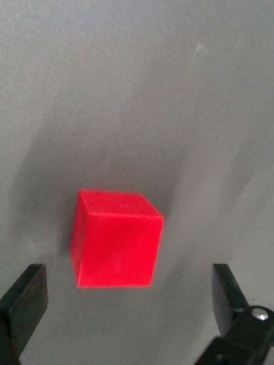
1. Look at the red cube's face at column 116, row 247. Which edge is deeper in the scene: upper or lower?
the lower edge
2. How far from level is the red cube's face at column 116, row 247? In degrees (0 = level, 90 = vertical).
2°
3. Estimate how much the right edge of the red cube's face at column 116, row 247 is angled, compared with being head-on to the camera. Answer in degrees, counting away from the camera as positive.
14
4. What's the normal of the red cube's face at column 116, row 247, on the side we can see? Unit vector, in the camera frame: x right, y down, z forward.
[0.27, 0.22, -0.94]
